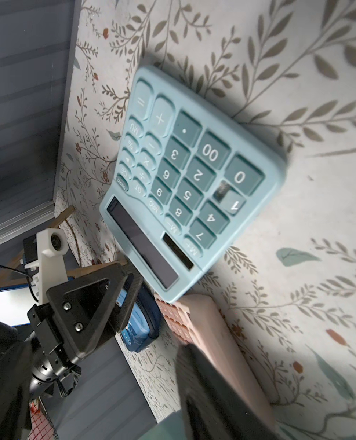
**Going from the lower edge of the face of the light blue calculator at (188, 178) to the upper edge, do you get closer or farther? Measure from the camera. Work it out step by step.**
Normal (right, down, forward): [-0.66, 0.39, -0.65]
Result: closer

